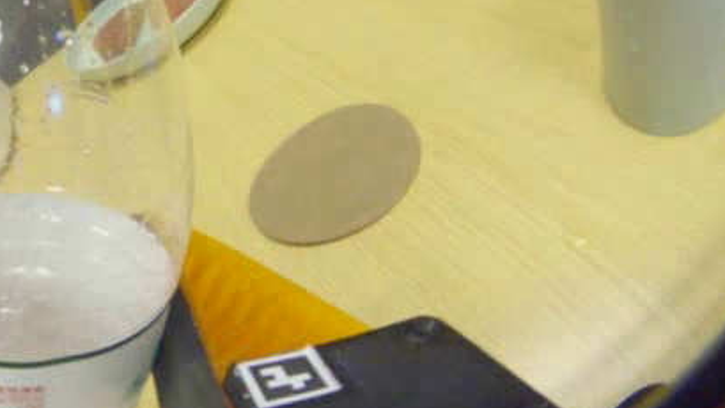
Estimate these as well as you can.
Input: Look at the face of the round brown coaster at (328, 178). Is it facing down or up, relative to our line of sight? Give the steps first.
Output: Normal (right, down, forward): (-0.37, -0.55, -0.75)
Result: Up.
